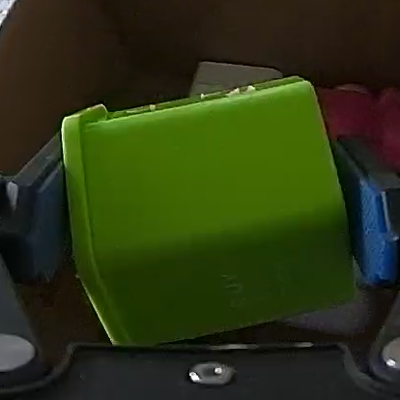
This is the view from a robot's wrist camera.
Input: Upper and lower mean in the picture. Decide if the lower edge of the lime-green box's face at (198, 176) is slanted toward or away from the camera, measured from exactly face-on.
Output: Toward.
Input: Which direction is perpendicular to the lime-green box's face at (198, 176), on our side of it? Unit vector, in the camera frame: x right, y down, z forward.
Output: x=-0.05, y=-0.35, z=-0.93
